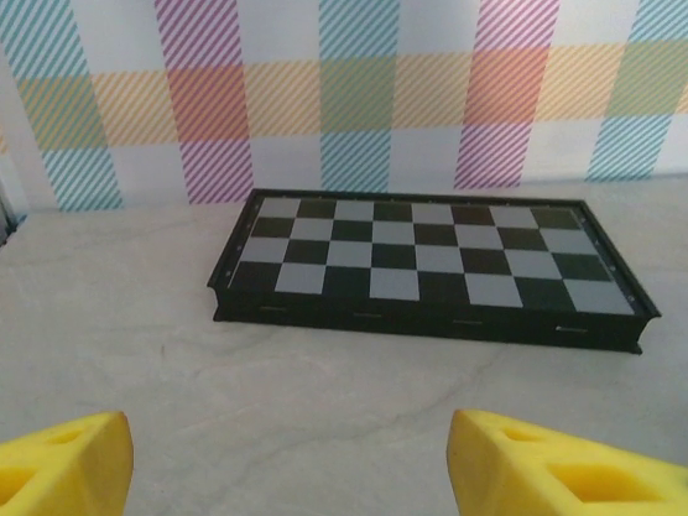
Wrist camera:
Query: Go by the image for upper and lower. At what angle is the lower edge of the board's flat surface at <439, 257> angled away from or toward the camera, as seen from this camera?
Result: toward by 55°
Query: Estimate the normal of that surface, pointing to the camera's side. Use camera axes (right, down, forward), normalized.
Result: x=0.02, y=-0.81, z=-0.59
